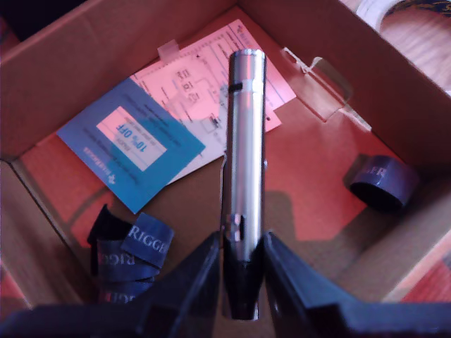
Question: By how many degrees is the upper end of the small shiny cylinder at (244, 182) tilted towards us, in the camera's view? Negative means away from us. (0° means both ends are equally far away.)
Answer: -11

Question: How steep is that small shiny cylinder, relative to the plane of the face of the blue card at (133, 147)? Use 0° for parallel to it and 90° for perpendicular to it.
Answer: 7 deg

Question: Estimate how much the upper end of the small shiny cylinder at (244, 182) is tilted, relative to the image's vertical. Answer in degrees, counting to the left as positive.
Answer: -2

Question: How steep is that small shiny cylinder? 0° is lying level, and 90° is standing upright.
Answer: 5 deg

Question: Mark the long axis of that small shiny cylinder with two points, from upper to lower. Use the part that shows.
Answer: (248, 49) and (239, 318)

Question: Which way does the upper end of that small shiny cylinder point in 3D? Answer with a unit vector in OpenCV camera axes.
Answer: x=0.04, y=-0.98, z=0.20

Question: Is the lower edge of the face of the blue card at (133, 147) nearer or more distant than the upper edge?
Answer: nearer

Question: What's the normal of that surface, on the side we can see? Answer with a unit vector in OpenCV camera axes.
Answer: x=-0.01, y=-0.32, z=-0.95

